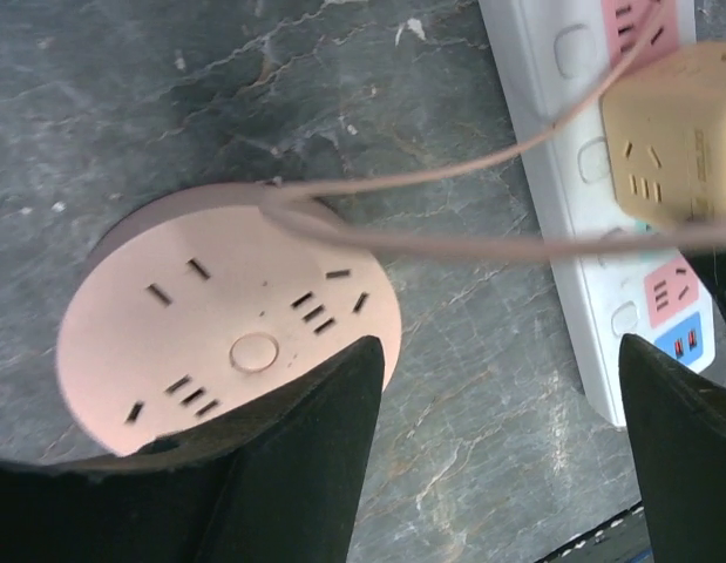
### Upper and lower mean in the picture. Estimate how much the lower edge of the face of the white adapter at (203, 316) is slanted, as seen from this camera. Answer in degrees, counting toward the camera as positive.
-26

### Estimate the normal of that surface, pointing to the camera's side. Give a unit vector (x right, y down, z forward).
x=0.25, y=0.38, z=-0.89

